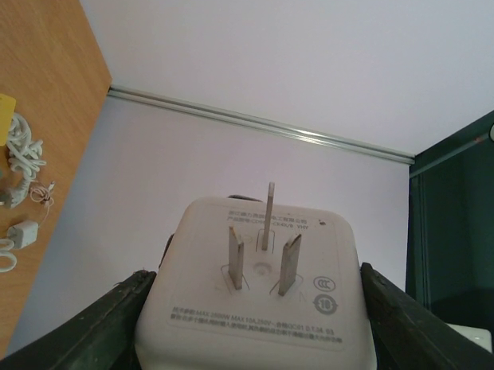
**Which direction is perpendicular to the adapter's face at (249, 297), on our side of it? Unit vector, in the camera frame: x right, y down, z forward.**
[0.04, -0.79, -0.61]

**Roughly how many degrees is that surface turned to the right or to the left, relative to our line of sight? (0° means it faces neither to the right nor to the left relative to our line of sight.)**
3° right

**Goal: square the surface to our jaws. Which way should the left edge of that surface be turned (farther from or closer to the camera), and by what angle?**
turn it 3° farther from the camera

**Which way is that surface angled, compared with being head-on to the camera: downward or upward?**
up

